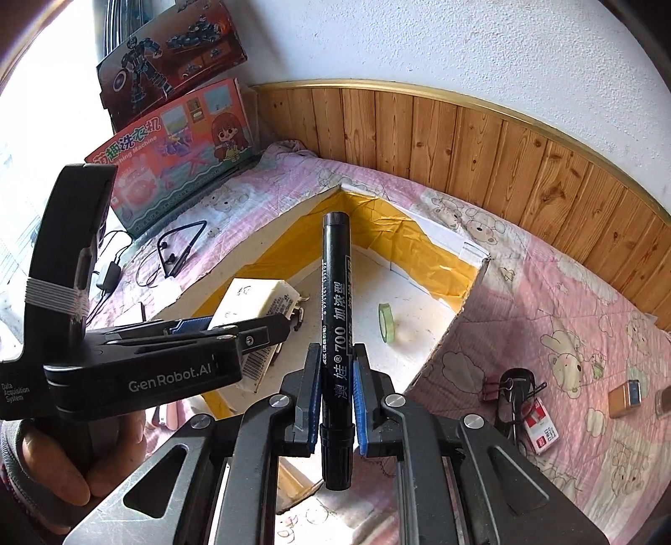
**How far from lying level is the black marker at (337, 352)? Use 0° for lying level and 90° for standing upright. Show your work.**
Ends: lower (336, 491); upper (337, 211)
Axis, upper to lower (right, down, forward): (-0.01, 0.95, -0.31)
Up: (-0.08, -0.65, -0.76)
Result: 22°

